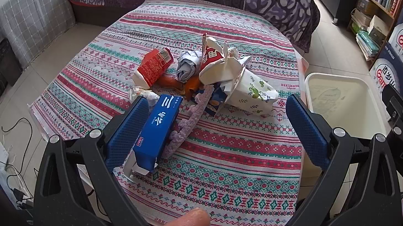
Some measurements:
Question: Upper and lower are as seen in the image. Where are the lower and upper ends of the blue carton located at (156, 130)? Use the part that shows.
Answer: (140, 167) and (174, 93)

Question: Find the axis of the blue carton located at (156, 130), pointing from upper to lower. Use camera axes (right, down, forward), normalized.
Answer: (-0.26, 0.81, -0.53)

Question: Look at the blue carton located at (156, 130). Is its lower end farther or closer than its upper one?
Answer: closer

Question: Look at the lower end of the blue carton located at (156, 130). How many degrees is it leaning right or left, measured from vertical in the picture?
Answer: left by 25°

